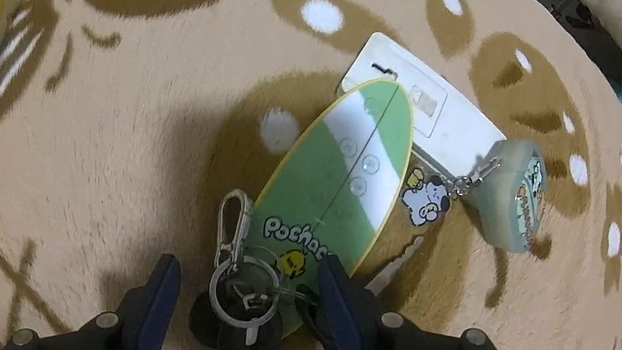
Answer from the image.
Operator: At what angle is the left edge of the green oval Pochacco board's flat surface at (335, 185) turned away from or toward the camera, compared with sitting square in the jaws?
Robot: away by 4°
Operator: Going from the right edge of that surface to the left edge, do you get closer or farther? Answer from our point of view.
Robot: closer
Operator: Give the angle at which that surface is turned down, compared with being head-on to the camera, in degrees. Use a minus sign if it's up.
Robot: -10
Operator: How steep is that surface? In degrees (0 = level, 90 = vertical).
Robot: 5°
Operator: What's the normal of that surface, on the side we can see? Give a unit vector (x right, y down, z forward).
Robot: (0.14, -0.21, -0.97)
